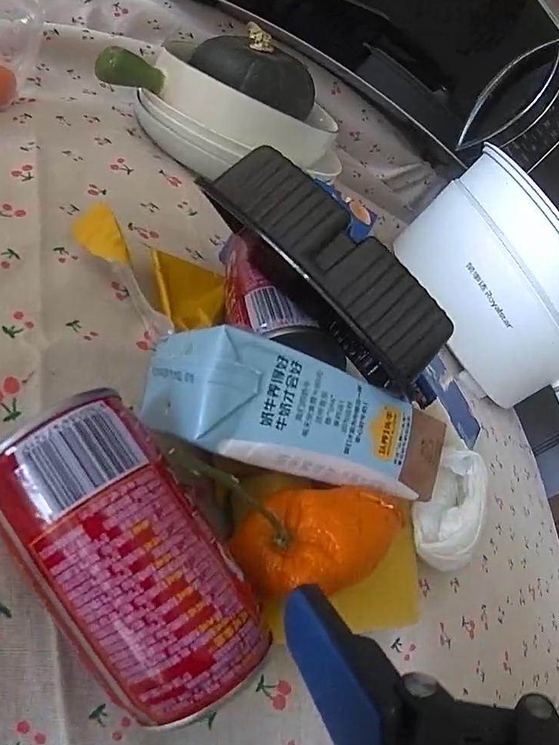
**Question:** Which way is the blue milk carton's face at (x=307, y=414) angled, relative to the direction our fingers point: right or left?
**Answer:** Right.

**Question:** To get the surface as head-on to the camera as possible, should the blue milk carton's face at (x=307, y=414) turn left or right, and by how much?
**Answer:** Turn it 38° left.

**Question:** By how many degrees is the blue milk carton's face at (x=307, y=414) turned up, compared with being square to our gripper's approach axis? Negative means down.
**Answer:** 5

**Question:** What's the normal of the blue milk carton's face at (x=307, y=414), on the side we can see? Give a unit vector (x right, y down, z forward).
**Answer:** (0.56, 0.00, -0.83)

